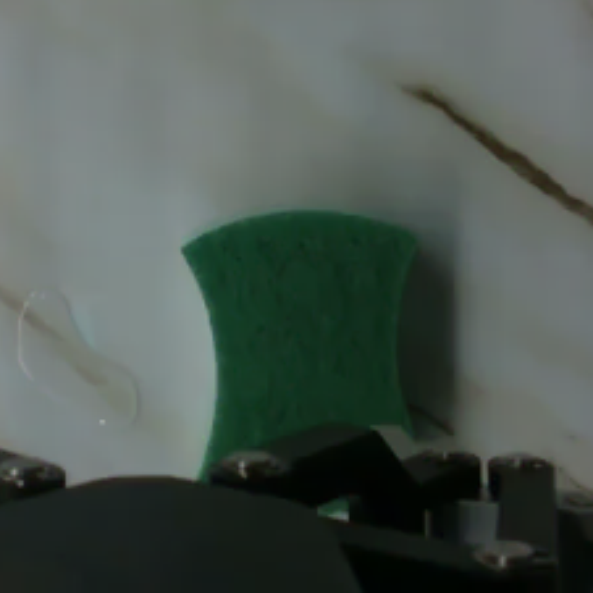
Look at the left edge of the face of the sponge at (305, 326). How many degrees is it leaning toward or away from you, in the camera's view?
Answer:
7° toward
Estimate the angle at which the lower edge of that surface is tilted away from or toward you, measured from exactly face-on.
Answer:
7° away
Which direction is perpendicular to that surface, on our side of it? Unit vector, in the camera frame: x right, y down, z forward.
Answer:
(0.12, 0.10, -0.99)
